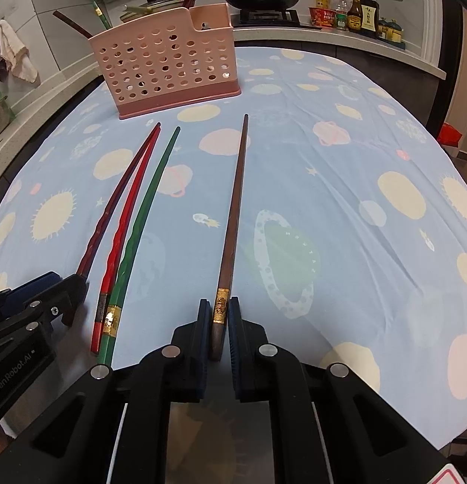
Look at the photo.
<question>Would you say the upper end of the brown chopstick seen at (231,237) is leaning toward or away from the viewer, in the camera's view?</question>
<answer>Away</answer>
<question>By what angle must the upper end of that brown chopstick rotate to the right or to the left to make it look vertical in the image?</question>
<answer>Turn it left by 8°</answer>
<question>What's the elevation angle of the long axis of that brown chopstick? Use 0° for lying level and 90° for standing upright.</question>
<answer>0°</answer>
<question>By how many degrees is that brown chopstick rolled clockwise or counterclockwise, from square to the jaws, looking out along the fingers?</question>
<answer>CW by 11°</answer>
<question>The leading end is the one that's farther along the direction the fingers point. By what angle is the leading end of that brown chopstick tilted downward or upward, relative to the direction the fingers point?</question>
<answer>Up by 46°</answer>
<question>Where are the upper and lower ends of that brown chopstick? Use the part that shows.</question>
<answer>(246,114) and (213,361)</answer>
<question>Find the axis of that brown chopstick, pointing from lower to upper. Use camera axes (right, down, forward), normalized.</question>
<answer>[0.11, -0.85, 0.52]</answer>
